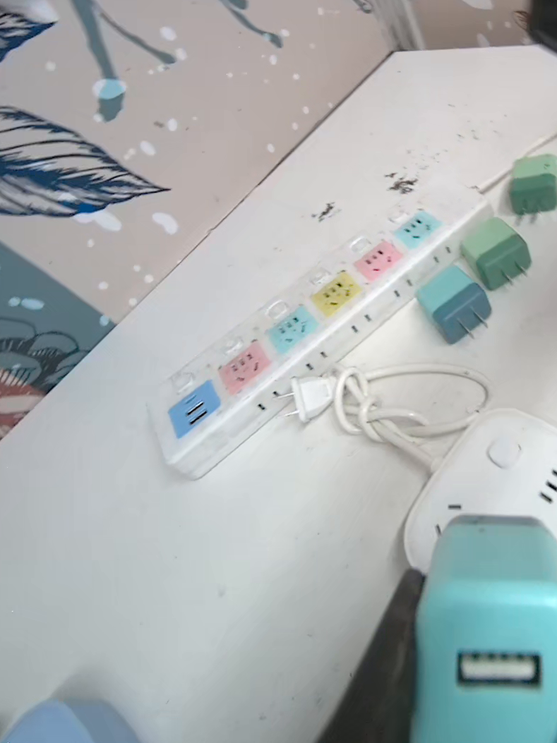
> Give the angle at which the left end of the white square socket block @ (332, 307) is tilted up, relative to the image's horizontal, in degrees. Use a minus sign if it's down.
-39
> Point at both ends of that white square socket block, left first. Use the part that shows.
(156, 451) and (478, 189)
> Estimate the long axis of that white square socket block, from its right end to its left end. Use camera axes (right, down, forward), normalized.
(-0.76, 0.64, 0.11)
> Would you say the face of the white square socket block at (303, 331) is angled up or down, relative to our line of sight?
Up
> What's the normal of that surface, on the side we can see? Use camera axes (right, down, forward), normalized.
(-0.54, -0.55, -0.64)
